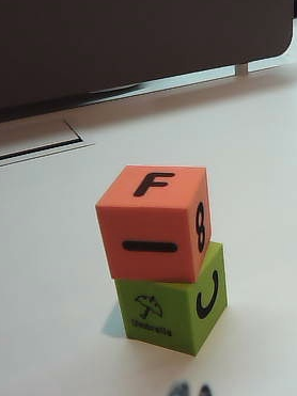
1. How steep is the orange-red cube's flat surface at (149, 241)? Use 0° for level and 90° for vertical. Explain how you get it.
Normal (right, down, forward): x=-0.29, y=0.47, z=-0.83
Up: x=-0.14, y=-0.87, z=-0.47
Result: 89°
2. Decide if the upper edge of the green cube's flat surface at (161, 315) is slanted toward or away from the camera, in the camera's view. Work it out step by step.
Normal (right, down, forward): x=-0.52, y=0.46, z=-0.72
Result: toward
